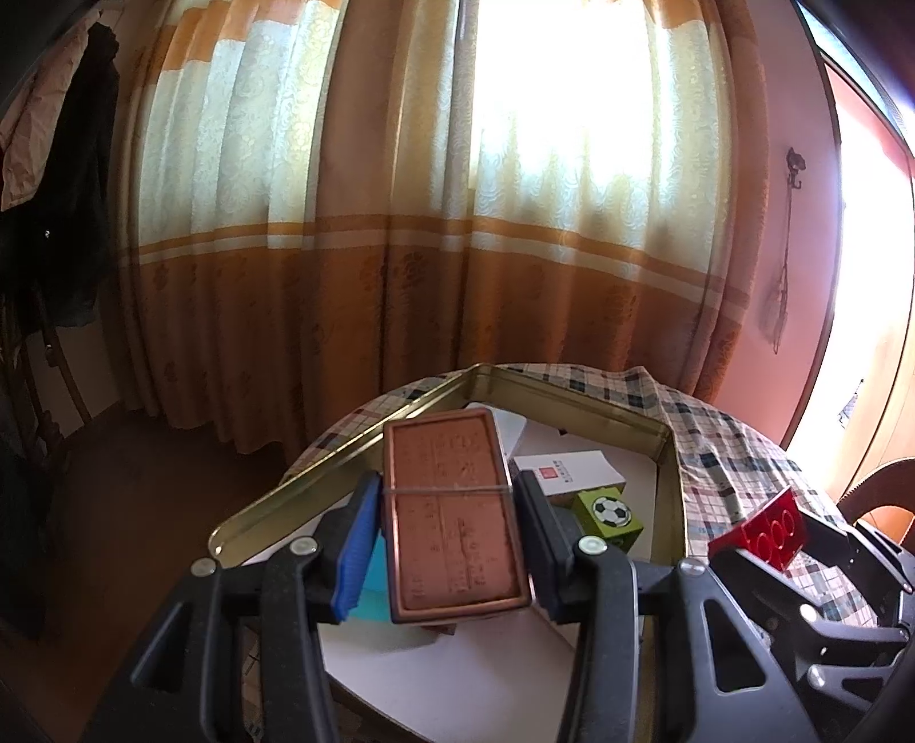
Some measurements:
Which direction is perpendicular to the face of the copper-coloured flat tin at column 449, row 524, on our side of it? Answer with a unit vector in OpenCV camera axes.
[-0.04, -0.70, -0.71]
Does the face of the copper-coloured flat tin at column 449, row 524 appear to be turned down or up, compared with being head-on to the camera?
up
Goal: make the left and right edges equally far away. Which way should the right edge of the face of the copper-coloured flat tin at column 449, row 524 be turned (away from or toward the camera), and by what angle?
turn it away from the camera by 3 deg
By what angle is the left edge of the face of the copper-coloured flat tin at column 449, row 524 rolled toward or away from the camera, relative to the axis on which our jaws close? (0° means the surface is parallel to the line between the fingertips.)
away from the camera by 4 deg
